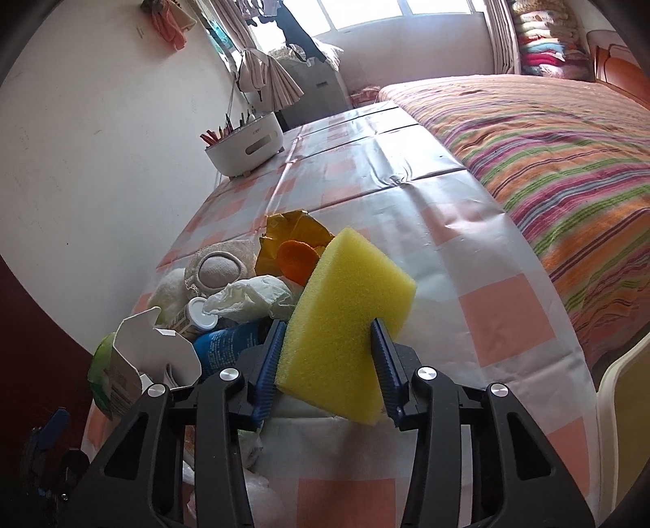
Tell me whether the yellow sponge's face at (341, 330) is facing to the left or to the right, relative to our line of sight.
right
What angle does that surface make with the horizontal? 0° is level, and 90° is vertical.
53°
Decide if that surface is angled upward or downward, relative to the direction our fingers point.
up
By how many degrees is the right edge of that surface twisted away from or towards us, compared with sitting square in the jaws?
away by 22°
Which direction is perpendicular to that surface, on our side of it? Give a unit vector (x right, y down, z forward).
x=0.37, y=-0.26, z=-0.89
